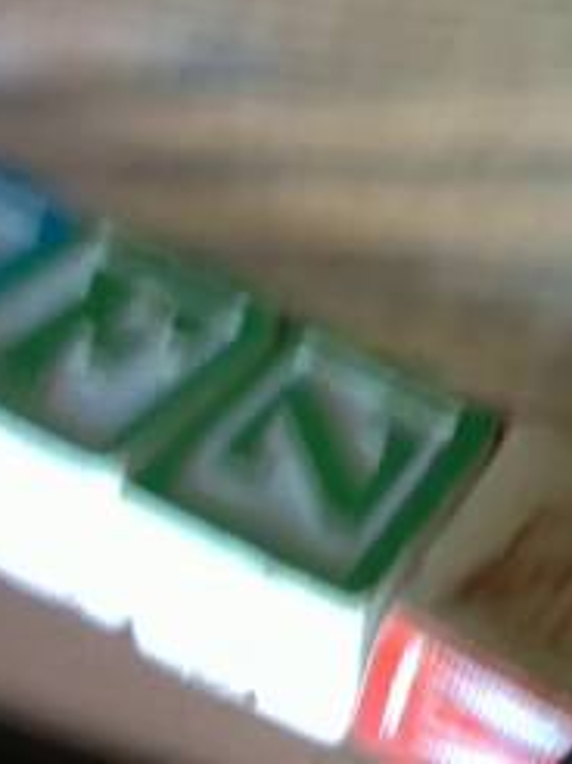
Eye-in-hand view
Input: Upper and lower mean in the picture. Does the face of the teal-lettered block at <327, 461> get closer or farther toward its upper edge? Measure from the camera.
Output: farther
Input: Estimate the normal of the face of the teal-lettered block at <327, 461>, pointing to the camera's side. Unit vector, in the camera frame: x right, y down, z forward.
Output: x=-0.03, y=-0.61, z=-0.79
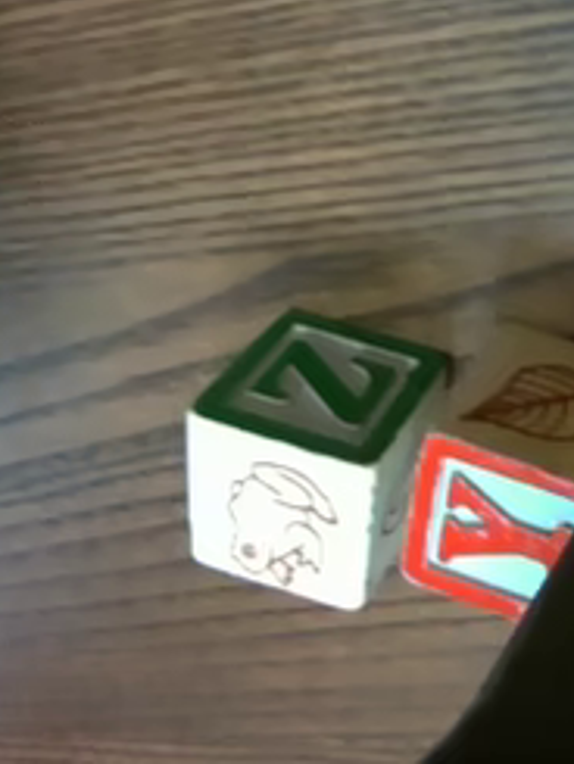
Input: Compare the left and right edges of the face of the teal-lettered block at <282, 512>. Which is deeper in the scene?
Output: the left edge
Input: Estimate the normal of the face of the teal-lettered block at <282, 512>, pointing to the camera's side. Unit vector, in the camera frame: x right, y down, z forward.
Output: x=-0.47, y=0.55, z=-0.69
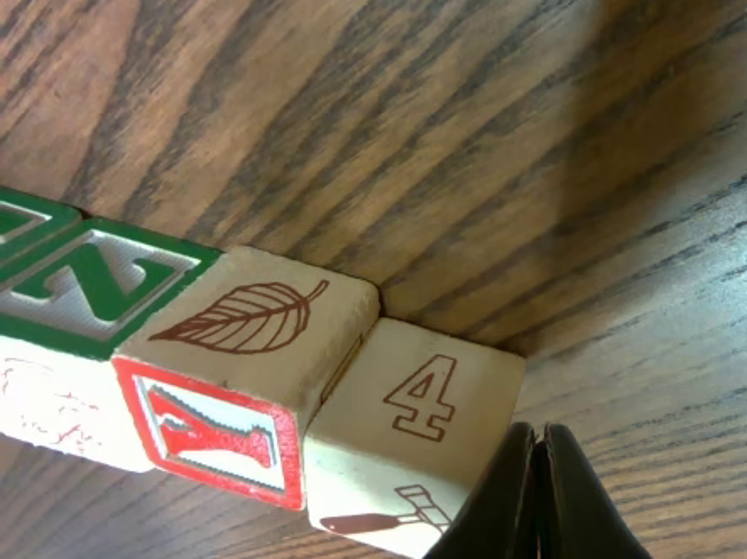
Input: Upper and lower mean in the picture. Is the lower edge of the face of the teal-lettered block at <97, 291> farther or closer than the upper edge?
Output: closer
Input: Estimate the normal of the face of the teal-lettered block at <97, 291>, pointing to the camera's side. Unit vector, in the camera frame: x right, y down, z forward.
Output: x=-0.02, y=-0.72, z=-0.70
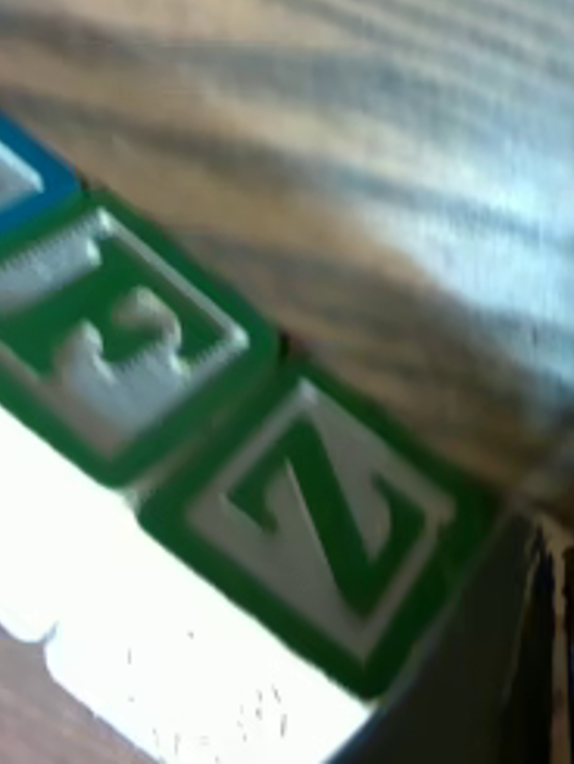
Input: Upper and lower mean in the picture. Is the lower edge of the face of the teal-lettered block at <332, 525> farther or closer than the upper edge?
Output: closer
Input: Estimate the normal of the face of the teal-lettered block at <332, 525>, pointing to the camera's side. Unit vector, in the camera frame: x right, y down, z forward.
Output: x=0.37, y=-0.55, z=-0.75
